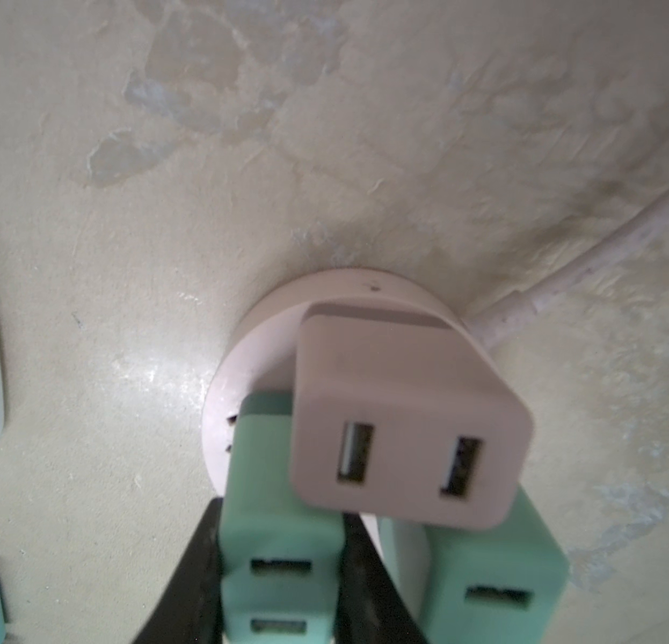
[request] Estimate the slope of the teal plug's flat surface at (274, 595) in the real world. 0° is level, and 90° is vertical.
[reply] 4 degrees
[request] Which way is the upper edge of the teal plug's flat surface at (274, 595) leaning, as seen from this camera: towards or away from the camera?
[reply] towards
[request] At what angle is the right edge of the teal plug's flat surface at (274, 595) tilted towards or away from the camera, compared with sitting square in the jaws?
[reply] 3 degrees towards
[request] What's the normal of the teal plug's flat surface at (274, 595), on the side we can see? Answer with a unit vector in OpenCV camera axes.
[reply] (0.11, 0.35, -0.93)
